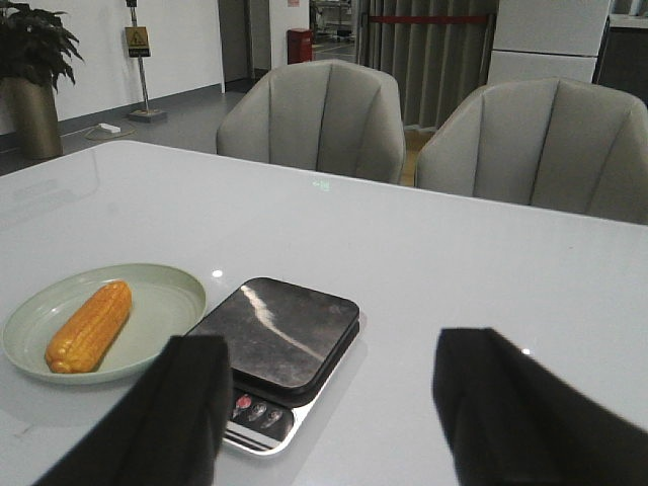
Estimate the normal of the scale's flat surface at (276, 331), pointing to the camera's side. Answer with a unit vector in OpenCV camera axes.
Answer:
(0.01, -0.89, -0.46)
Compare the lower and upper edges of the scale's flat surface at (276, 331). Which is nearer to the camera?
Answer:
lower
